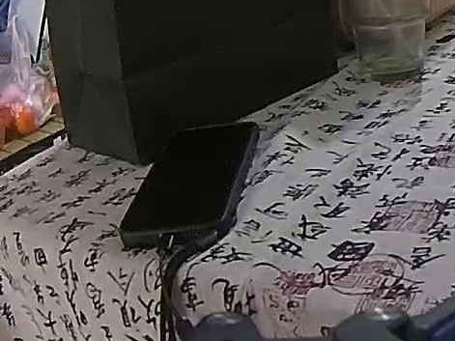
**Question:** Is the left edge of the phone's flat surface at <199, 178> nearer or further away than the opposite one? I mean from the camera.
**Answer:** Further away

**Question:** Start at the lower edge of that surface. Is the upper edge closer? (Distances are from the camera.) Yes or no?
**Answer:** No

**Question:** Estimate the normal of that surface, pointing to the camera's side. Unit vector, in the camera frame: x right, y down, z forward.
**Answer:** (-0.23, -0.90, -0.37)

